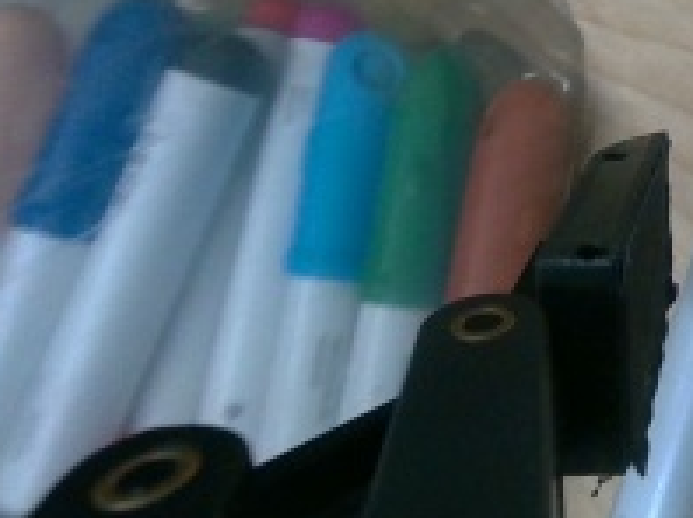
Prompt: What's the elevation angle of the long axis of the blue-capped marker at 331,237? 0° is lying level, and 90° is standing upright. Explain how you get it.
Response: Ends: upper 368,34; lower 293,456
Axis, lower to upper (right, down, forward): [0.13, -0.99, -0.05]
Up: [-0.70, -0.08, -0.71]
Result: 1 deg

